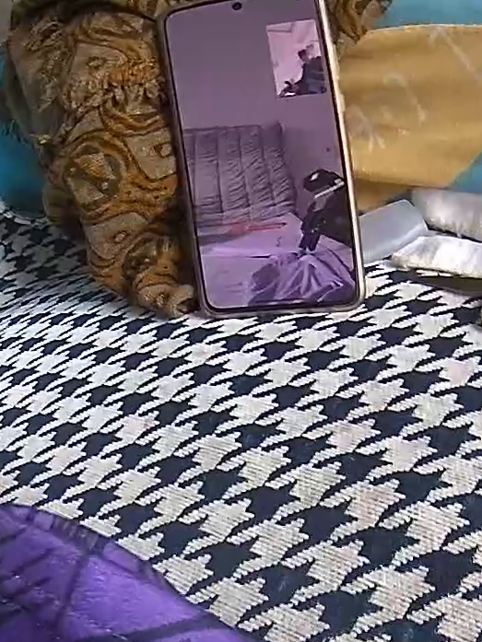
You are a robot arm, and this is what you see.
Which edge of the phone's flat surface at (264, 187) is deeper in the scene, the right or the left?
Left.
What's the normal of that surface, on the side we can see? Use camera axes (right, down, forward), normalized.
[-0.28, 0.11, -0.95]
